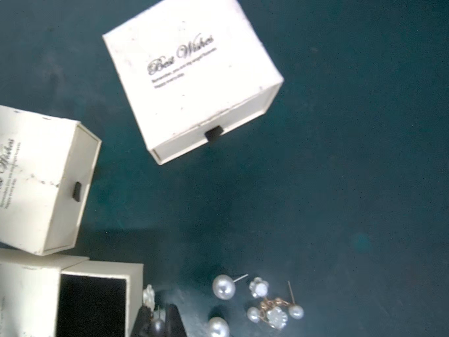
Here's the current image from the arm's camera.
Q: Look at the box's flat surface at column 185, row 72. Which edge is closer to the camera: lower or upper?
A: the lower edge
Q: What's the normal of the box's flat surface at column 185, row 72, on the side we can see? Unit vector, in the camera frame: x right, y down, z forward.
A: x=0.14, y=-0.21, z=-0.97
